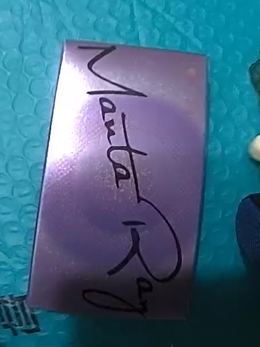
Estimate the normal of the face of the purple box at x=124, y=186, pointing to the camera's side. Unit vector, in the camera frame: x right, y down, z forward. [0.11, -0.07, -0.99]
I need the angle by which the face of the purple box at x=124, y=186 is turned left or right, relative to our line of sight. 5 deg right
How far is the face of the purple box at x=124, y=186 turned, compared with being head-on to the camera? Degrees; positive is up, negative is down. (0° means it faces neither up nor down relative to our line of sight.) 2
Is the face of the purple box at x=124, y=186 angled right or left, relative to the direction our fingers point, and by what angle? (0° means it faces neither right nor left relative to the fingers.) 1 deg left
